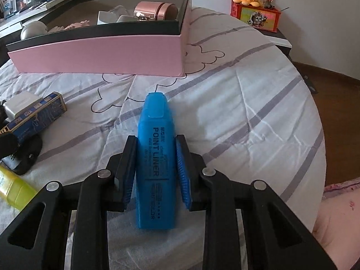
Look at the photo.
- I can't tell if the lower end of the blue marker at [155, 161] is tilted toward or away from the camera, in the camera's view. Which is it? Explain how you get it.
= Ends: lower [156, 229]; upper [155, 92]
Axis, upper to lower (right, down, forward): (0.08, 0.89, -0.45)
Result: toward
